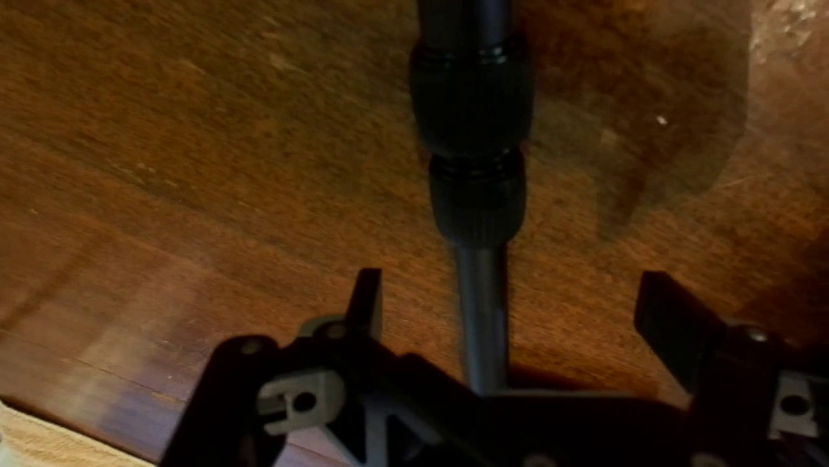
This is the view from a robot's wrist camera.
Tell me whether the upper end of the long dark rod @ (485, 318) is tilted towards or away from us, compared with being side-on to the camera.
Towards
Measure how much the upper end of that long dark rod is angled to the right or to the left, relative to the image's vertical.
Left by 4°
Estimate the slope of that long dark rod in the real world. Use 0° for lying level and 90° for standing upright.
2°
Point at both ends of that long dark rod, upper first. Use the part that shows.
(479, 246) and (490, 394)
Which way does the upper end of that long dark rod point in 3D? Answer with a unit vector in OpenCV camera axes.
(-0.14, -0.75, -0.64)
